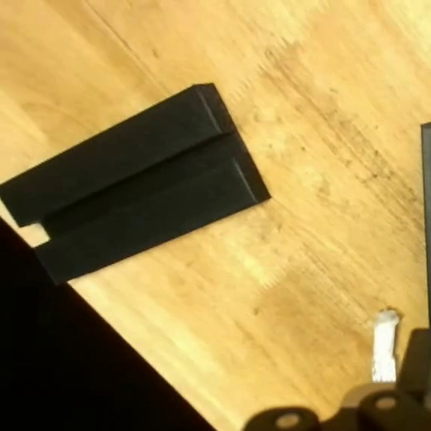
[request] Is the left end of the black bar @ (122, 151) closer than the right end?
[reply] No.
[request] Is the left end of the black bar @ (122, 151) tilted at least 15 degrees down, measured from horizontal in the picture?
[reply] Yes.
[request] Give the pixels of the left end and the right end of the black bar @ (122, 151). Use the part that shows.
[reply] (6, 211) and (223, 100)
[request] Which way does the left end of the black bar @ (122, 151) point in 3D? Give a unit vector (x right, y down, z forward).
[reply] x=-0.70, y=0.34, z=0.63
